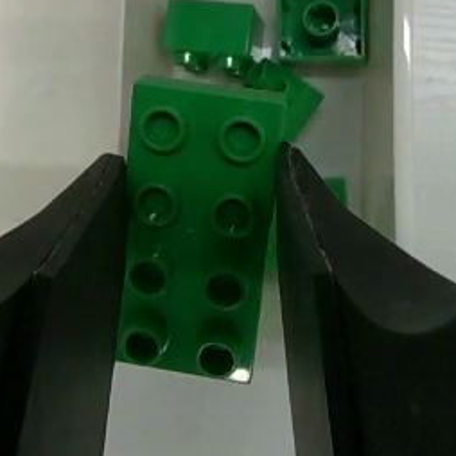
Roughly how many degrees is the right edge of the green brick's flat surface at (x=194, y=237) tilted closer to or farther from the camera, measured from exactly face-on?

closer by 5°

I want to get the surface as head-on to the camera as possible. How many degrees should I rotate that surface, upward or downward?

turn it up by 19°

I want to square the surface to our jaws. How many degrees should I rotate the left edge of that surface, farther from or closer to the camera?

turn it closer to the camera by 1°

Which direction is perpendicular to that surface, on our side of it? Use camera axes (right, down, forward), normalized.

(-0.03, 0.31, -0.95)

